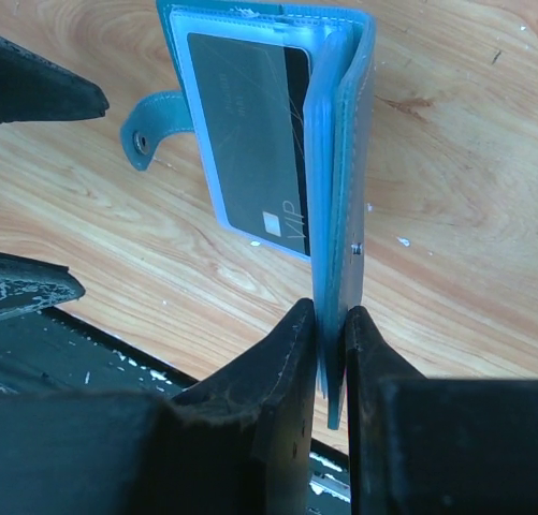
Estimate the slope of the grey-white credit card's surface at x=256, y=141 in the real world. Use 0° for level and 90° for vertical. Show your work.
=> Normal (right, down, forward): x=-0.60, y=0.55, z=-0.58
Up: x=-0.31, y=0.22, z=-0.92
Result: 32°
